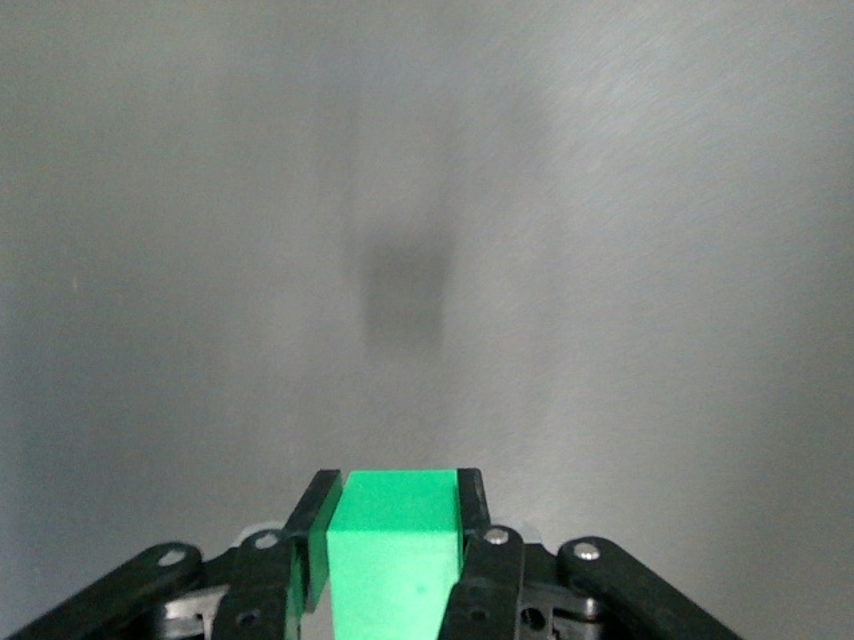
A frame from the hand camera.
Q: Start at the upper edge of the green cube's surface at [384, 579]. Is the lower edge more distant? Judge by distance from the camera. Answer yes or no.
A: yes
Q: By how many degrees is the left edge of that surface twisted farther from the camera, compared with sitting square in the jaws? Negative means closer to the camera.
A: 3
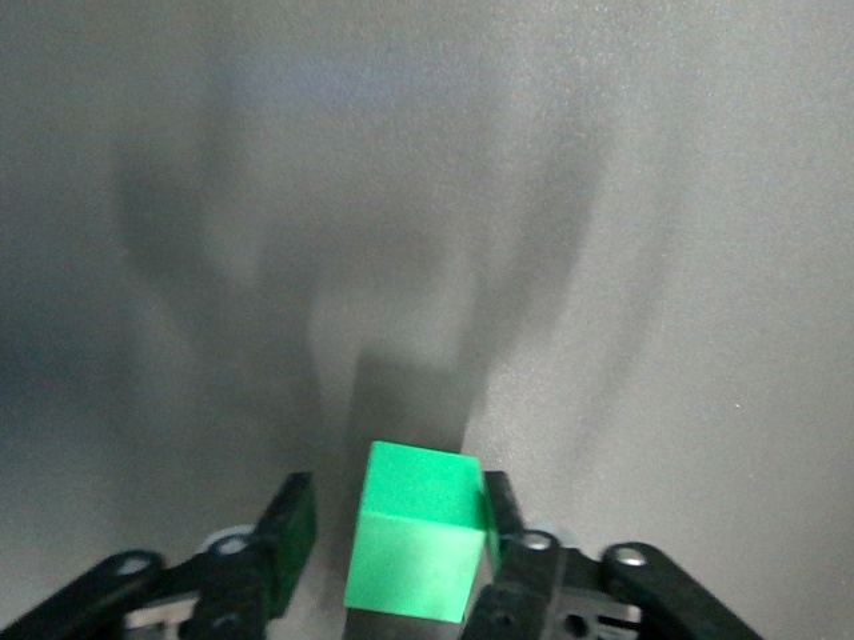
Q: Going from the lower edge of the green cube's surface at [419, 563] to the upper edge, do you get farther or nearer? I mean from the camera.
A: nearer
